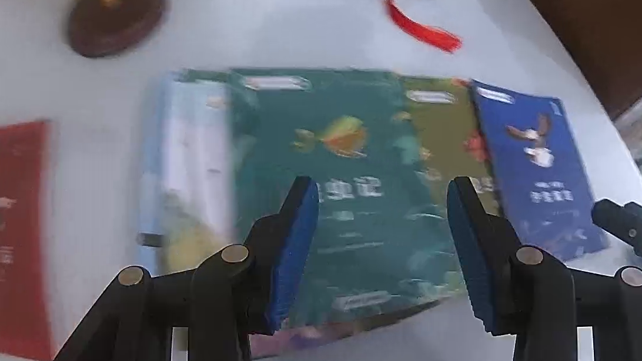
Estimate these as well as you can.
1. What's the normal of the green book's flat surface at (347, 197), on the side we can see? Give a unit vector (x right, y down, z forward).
(0.17, -0.36, -0.92)
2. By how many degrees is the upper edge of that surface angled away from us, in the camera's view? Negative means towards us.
19
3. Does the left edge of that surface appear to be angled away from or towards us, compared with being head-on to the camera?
Towards
